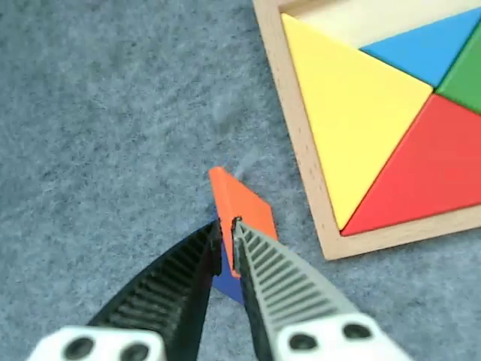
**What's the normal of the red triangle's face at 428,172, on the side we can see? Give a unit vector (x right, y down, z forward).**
(-0.17, 0.17, -0.97)

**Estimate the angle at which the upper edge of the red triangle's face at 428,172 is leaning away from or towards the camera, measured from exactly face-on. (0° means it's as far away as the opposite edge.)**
Towards by 9 degrees

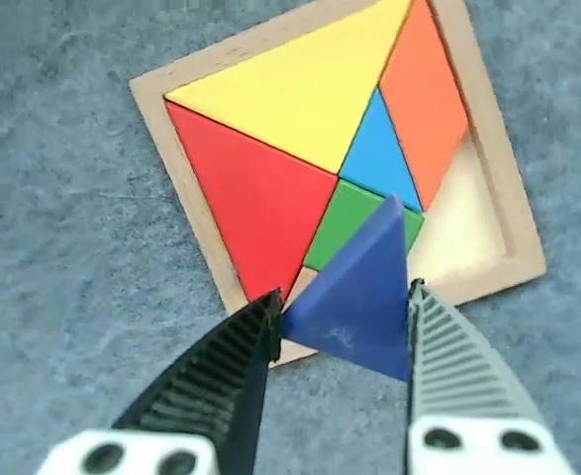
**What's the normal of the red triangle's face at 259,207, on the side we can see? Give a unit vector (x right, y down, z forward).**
(-0.10, 0.16, -0.98)

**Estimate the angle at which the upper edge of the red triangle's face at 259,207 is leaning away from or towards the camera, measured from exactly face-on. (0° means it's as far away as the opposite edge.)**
Towards by 5 degrees

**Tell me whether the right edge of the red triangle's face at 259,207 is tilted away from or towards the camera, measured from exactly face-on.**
Towards

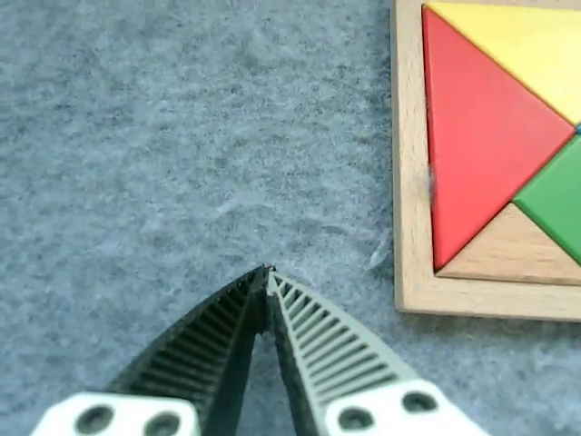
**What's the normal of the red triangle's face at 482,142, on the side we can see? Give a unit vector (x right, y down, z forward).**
(-0.01, -0.30, -0.95)

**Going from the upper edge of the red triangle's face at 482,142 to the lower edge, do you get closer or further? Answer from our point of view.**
Closer

